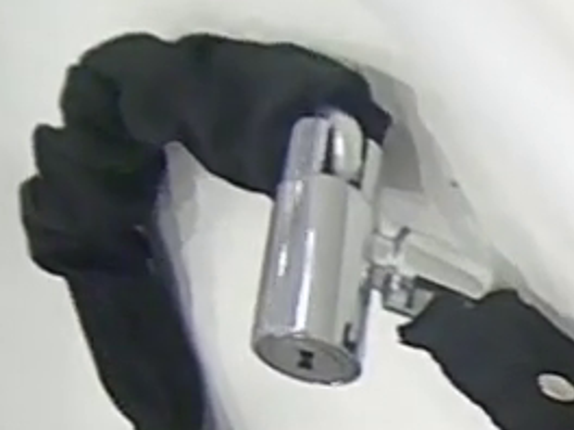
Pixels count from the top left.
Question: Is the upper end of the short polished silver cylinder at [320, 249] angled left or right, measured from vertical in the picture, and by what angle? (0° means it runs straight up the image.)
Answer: 9° right

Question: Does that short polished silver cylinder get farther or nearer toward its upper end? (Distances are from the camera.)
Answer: farther

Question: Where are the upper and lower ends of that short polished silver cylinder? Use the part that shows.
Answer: [344, 113] and [299, 379]

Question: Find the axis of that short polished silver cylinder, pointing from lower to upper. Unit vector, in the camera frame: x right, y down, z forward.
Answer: x=0.22, y=-0.81, z=0.54

